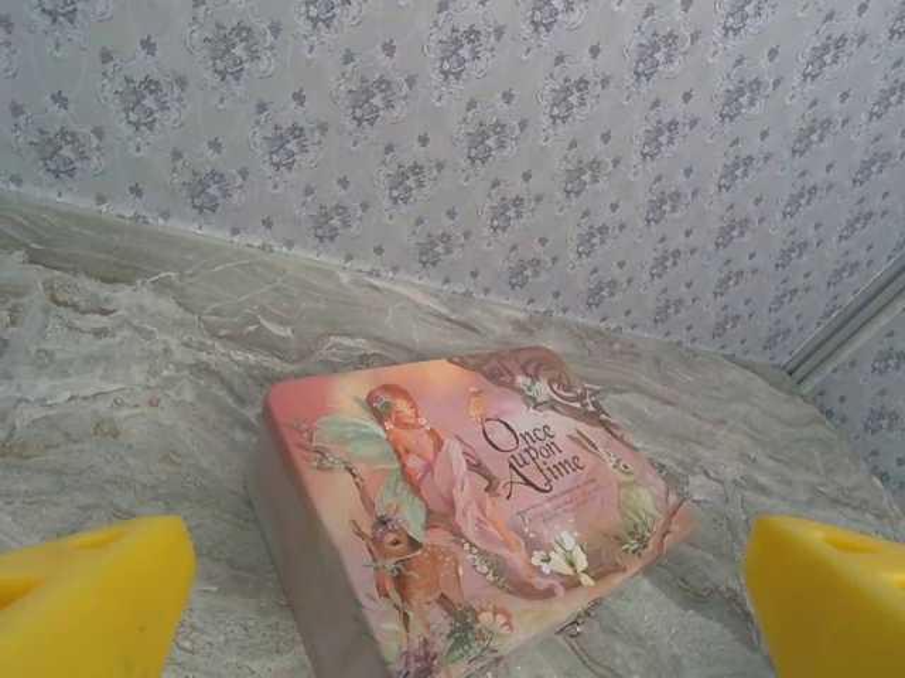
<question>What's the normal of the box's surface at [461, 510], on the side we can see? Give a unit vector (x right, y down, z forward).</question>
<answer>x=0.40, y=-0.71, z=-0.57</answer>
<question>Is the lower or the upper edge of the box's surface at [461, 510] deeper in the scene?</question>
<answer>Upper.</answer>
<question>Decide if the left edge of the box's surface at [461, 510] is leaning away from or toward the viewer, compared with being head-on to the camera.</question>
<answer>Toward.</answer>
